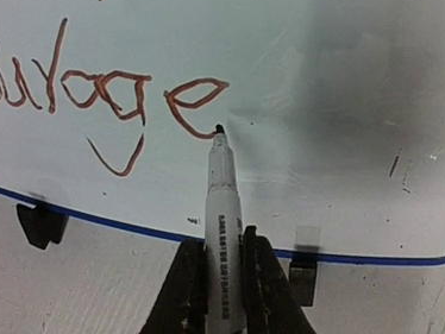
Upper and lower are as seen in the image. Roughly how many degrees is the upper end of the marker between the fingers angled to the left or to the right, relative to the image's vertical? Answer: to the left by 1°
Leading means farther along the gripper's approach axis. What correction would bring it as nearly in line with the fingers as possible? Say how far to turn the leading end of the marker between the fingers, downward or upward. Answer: turn it upward by 5°
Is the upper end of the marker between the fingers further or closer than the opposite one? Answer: further
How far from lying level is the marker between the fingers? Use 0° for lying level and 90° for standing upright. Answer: 36°
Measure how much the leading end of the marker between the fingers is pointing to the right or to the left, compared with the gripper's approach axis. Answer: 0°
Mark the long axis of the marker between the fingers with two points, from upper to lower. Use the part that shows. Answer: (222, 125) and (224, 333)
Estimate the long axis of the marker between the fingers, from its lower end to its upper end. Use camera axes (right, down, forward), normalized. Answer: [-0.01, -0.61, 0.79]
